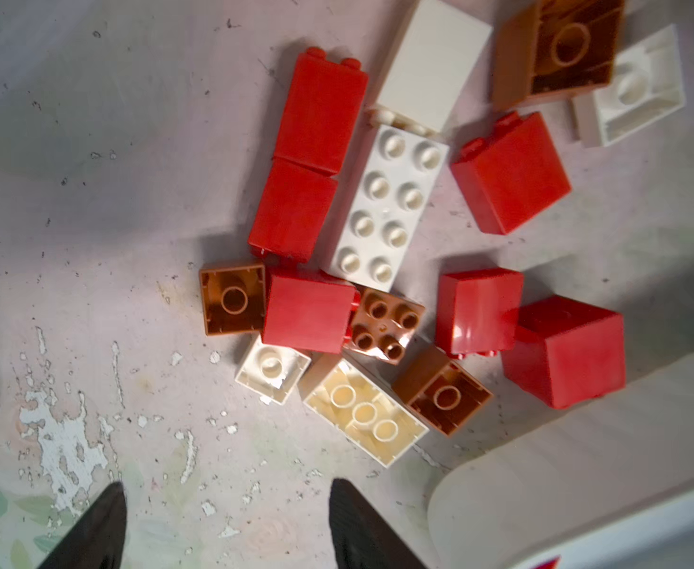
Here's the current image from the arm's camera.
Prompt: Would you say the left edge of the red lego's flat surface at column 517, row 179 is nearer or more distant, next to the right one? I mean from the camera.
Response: Nearer

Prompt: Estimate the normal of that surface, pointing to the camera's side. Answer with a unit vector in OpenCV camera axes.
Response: (0.29, 0.22, -0.93)

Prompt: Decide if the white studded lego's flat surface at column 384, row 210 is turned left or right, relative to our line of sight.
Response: Right

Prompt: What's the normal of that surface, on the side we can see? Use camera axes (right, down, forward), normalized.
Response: (0.29, 0.26, -0.92)

